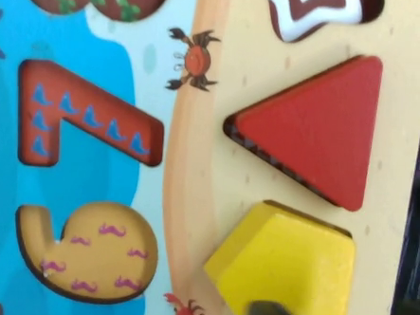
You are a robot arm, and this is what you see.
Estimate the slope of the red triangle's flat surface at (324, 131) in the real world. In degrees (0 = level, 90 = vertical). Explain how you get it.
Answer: Normal (right, down, forward): x=0.06, y=0.11, z=-0.99
Up: x=0.02, y=0.14, z=-0.99
Result: 3 degrees
